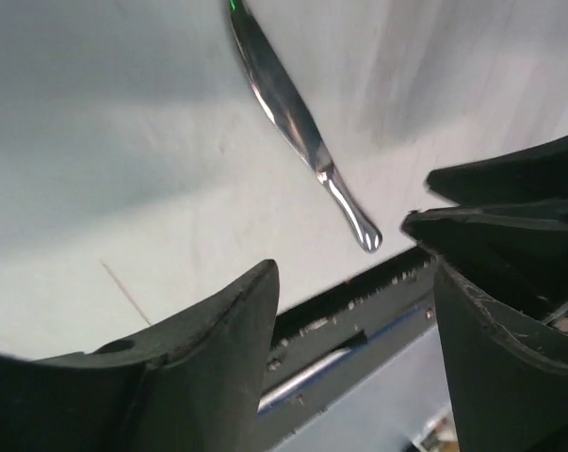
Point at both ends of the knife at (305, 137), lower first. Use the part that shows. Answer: (376, 250) and (222, 3)
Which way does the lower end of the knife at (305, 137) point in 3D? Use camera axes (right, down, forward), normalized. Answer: x=0.44, y=0.46, z=0.77
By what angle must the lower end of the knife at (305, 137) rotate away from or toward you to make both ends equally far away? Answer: turn it 48° toward me
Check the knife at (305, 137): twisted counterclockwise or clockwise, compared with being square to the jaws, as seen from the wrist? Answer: counterclockwise
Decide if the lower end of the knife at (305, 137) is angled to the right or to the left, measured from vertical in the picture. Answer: to the right
